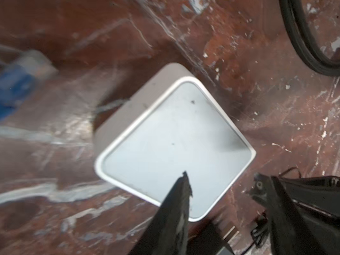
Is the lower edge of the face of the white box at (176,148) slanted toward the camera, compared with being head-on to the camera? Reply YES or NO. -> NO
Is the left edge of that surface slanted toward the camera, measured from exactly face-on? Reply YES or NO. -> YES
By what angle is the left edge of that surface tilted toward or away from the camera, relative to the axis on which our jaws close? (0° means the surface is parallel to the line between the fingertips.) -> 32 deg toward
